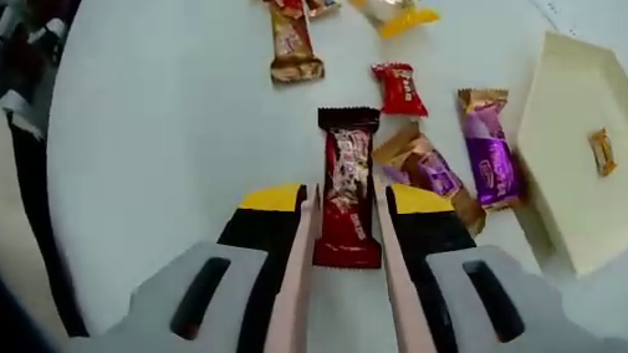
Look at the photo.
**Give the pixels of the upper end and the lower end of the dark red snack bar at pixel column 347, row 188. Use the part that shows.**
column 351, row 107 and column 344, row 268

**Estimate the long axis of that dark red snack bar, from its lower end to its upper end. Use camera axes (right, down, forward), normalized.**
(0.08, -0.99, 0.11)

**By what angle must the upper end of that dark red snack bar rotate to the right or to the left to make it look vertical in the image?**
Turn it to the left by 2 degrees.

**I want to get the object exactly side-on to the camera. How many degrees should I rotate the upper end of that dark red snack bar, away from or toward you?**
Turn it toward me by 4 degrees.

